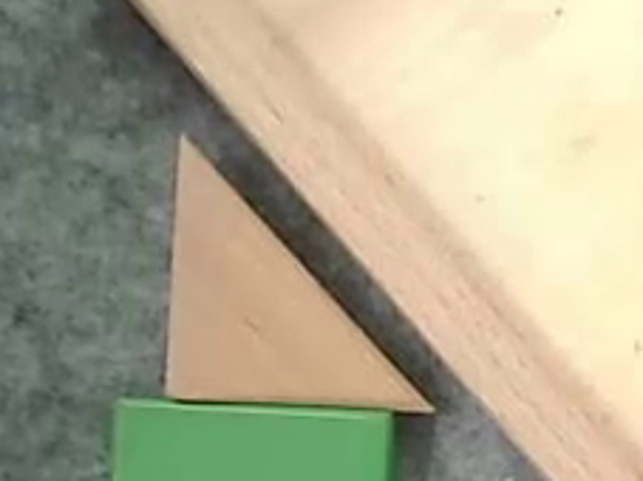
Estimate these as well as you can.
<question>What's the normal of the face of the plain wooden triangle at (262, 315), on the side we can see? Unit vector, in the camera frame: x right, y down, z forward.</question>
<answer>(-0.10, -0.19, -0.98)</answer>
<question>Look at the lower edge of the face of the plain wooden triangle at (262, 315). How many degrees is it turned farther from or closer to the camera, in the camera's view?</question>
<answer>closer to the camera by 8°</answer>
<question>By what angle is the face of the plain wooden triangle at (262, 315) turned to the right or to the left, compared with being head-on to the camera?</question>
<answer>to the left by 8°</answer>
